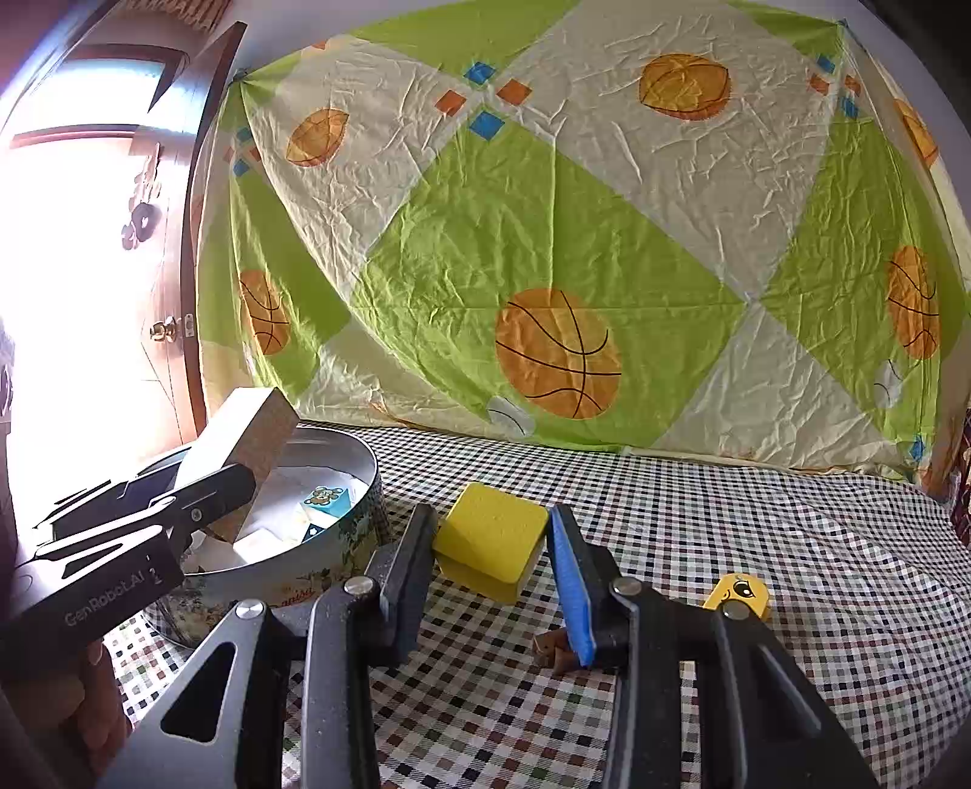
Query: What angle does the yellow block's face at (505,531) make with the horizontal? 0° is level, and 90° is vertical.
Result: 28°.
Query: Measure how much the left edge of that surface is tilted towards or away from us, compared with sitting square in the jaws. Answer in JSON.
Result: {"direction": "none", "degrees": 0}
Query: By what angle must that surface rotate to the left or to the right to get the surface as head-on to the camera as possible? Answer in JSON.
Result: {"turn": "left", "degrees": 2}
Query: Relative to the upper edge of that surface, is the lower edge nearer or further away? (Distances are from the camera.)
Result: Nearer.
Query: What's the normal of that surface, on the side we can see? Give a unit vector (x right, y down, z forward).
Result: x=0.00, y=-0.75, z=-0.67
